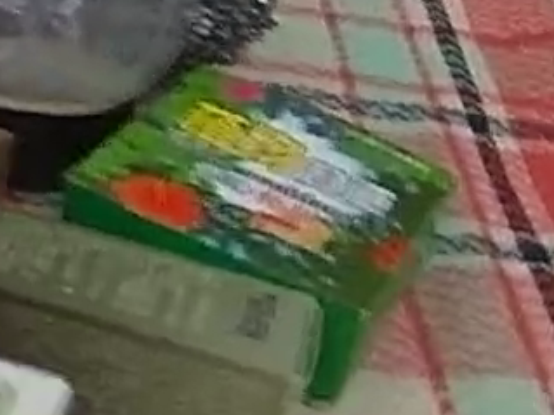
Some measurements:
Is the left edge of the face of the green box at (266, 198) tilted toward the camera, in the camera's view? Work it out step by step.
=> Normal (right, down, forward): [0.23, -0.83, -0.51]
Result: yes
